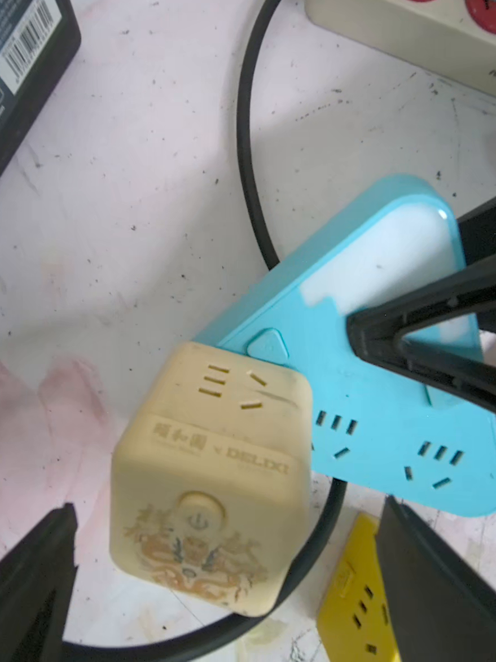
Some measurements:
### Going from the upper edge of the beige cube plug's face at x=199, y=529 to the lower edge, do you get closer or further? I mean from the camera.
further

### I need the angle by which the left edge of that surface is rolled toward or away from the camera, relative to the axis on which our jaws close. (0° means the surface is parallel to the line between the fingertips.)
away by 10 deg

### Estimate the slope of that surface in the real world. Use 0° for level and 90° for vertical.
26 deg

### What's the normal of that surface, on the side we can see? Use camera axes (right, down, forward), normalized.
[-0.12, 0.34, -0.93]

